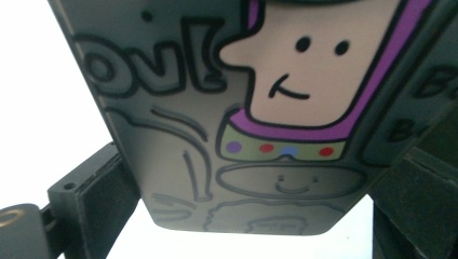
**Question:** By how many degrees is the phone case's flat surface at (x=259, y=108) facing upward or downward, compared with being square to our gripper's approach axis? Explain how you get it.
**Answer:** Normal (right, down, forward): [-0.04, 0.69, -0.72]
Fingers: [0.00, -0.30, 0.95]
Result: down by 26 degrees

